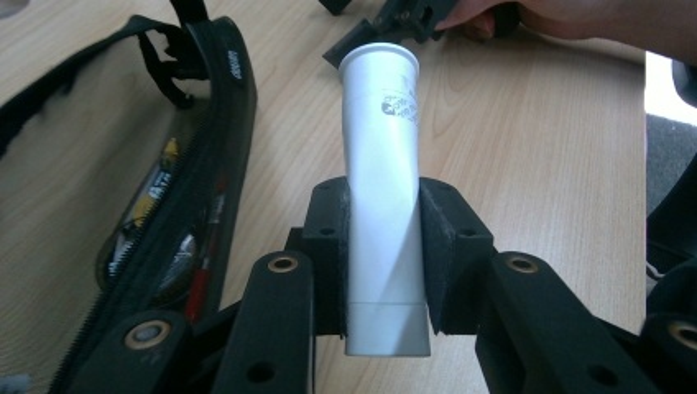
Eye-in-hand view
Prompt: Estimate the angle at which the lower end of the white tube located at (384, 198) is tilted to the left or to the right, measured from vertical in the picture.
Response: 3° right.

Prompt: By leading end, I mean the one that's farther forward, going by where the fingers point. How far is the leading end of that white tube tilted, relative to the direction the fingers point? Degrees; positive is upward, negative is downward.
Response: 52

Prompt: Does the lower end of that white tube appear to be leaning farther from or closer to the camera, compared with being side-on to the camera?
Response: Closer.

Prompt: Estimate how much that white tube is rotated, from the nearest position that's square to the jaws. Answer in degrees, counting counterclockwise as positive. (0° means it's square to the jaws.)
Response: 1

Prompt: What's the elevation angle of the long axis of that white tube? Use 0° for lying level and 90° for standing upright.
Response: 11°.

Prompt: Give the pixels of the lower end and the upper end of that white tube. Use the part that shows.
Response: (391, 355) and (376, 43)

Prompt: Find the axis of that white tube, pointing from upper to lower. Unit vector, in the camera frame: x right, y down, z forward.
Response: x=0.01, y=0.94, z=-0.34

